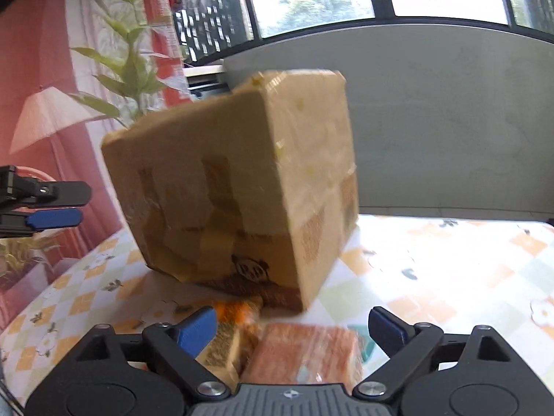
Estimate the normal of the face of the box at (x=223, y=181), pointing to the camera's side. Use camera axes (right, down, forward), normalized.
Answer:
[-0.44, 0.44, -0.78]
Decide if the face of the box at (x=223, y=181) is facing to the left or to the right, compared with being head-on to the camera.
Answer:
to the left
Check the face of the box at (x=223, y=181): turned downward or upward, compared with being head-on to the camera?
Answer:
downward
